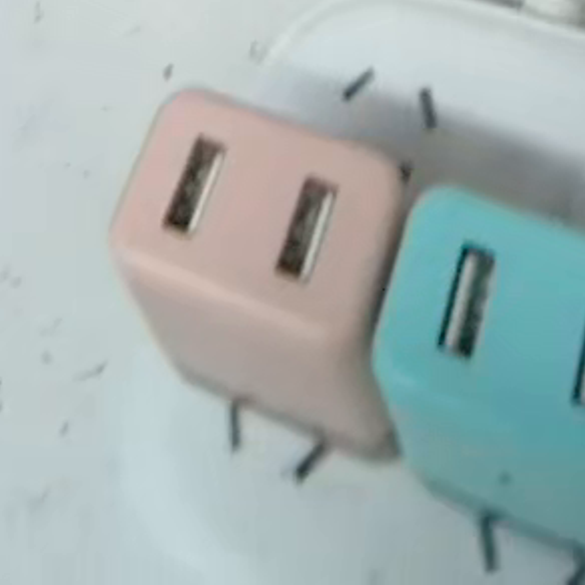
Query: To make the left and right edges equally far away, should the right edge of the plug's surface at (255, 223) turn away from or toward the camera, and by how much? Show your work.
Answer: Normal (right, down, forward): x=-0.21, y=-0.33, z=-0.92
Result: Turn it away from the camera by 14 degrees.
